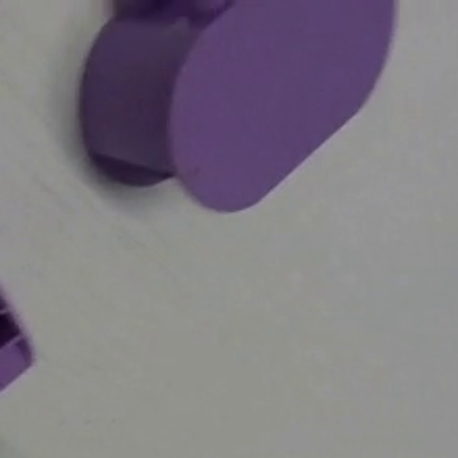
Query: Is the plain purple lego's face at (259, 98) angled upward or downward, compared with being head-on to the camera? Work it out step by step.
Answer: Normal (right, down, forward): [0.68, 0.24, -0.69]
Result: Downward.
